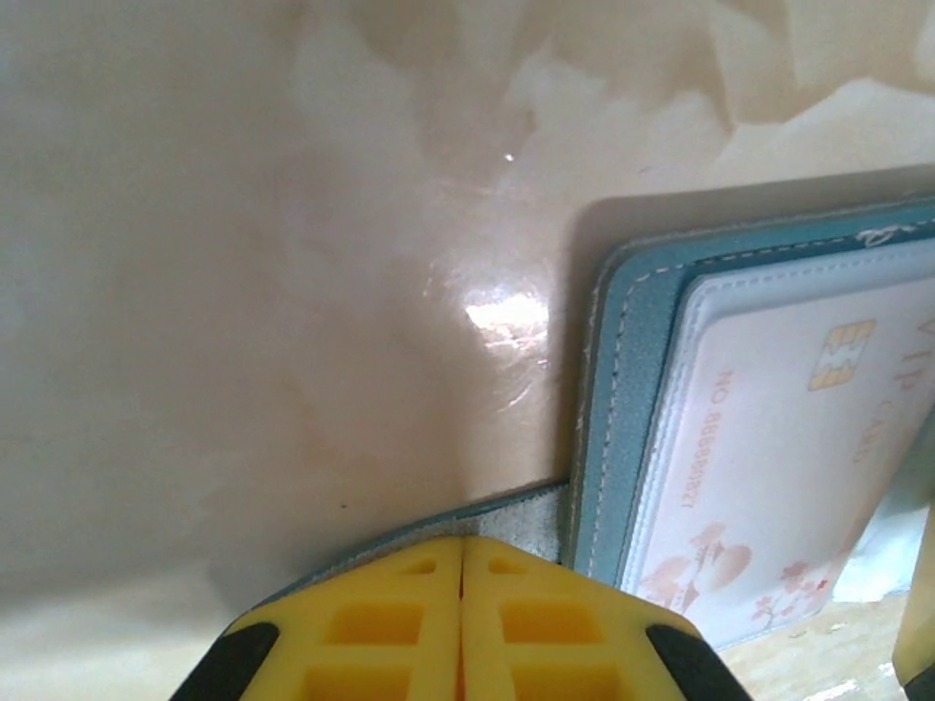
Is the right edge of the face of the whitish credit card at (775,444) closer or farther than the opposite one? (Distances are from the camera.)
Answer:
Farther
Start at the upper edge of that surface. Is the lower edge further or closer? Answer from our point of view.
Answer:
Further
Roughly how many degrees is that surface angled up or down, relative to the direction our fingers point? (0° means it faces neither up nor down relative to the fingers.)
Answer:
6° down
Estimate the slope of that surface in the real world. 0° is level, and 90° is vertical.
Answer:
1°
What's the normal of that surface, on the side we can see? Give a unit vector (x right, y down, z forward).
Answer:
x=0.31, y=0.50, z=-0.81
